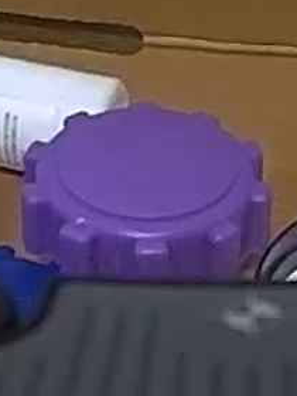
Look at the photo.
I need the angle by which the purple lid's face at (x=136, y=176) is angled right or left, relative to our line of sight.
2° left
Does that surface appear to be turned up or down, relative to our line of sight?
up
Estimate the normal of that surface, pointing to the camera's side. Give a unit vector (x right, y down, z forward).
x=-0.02, y=-0.72, z=-0.70
